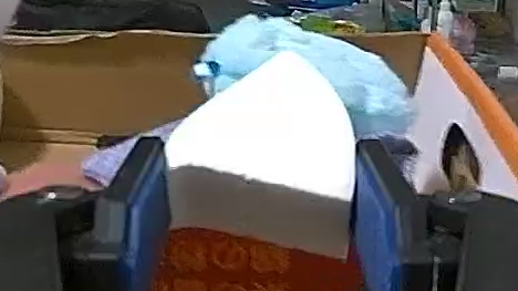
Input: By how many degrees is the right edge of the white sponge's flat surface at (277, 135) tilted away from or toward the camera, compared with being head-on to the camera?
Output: Away from the camera by 3°
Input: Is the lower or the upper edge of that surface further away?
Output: The upper edge
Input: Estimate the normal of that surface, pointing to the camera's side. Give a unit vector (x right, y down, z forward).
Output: [0.03, -0.68, -0.73]
